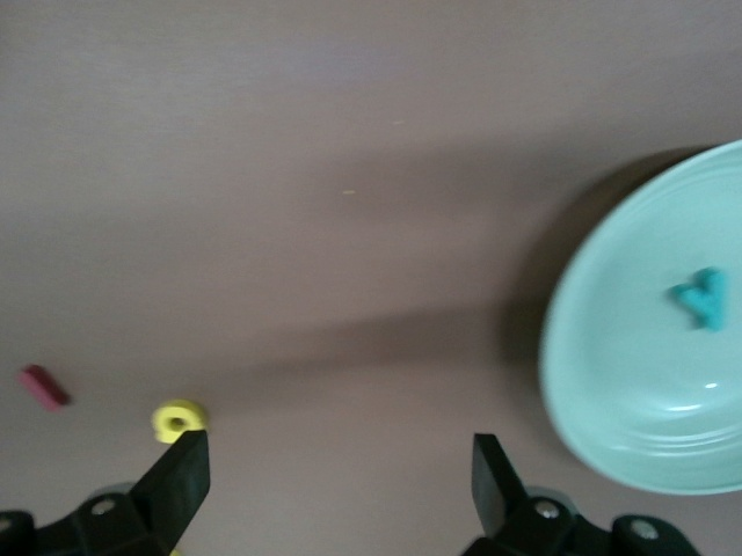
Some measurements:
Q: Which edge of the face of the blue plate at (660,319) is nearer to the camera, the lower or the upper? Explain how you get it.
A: Normal (right, down, forward): (0.06, 0.34, -0.94)
Result: the upper edge
